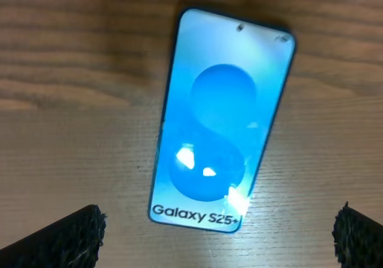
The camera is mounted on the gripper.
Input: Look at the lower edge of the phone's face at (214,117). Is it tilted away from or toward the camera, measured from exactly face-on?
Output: Away.
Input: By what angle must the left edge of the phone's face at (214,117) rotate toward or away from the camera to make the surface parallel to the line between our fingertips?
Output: Turn it 4° away from the camera.
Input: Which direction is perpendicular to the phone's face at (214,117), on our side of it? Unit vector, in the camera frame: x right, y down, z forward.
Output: (-0.05, 0.35, -0.94)
